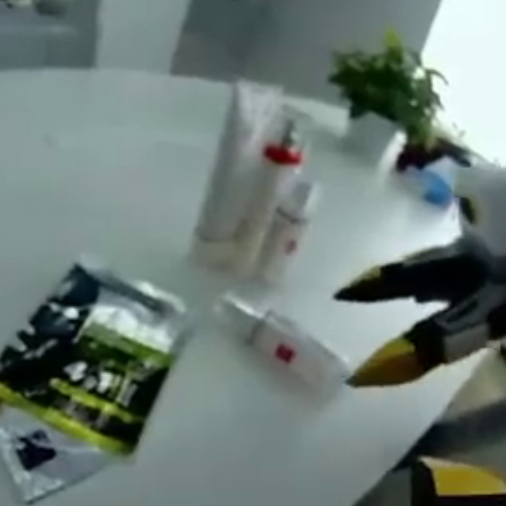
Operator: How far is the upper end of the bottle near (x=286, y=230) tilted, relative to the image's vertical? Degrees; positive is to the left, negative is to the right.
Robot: -24
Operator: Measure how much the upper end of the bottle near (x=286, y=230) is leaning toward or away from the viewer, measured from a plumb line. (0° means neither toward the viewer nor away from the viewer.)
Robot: 4° away
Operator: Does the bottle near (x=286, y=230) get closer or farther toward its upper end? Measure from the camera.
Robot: closer
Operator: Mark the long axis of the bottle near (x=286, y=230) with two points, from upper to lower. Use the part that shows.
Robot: (x=309, y=179) and (x=263, y=281)
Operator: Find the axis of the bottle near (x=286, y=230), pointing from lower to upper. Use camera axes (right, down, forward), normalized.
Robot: (0.35, -0.82, -0.45)
